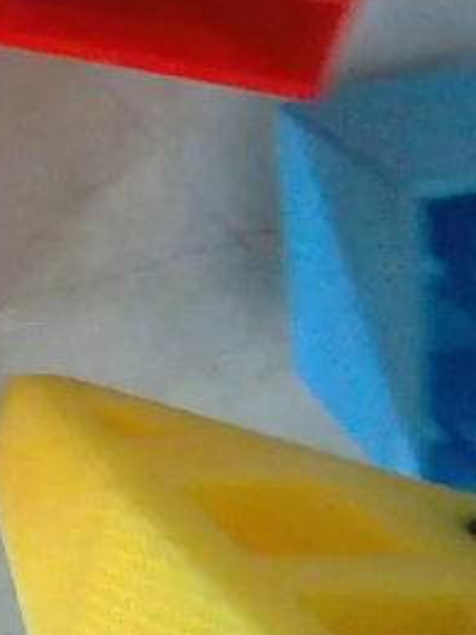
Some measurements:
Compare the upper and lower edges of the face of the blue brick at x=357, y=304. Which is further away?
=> the lower edge
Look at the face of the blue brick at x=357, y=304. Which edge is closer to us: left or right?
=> the right edge
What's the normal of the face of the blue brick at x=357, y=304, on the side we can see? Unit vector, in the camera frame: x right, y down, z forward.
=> x=-0.93, y=0.22, z=-0.30
